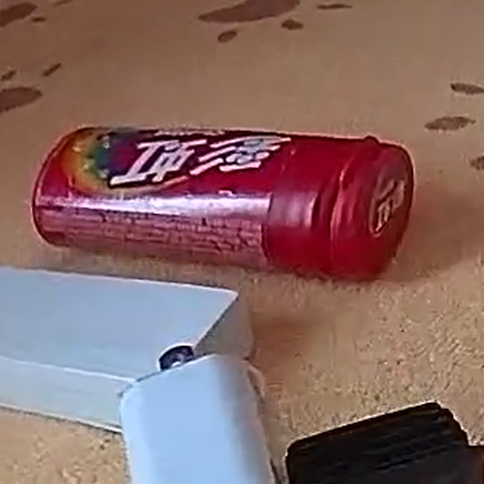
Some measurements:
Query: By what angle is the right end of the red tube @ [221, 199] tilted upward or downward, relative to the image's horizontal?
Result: down by 5°
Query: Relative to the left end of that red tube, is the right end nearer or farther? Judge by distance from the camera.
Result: nearer
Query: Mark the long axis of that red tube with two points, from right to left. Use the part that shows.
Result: [410, 221] and [32, 186]
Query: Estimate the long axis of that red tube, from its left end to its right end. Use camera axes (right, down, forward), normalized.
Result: [0.87, 0.12, -0.48]
